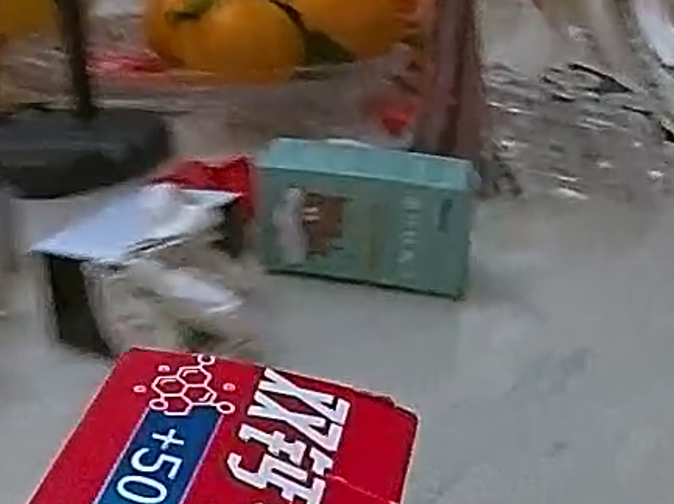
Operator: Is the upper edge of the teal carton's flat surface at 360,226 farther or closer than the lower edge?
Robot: Closer
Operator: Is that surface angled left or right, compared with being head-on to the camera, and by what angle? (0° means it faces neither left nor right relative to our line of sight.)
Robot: 8 deg left
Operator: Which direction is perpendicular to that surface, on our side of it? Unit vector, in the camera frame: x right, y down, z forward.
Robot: (-0.15, 0.31, -0.94)
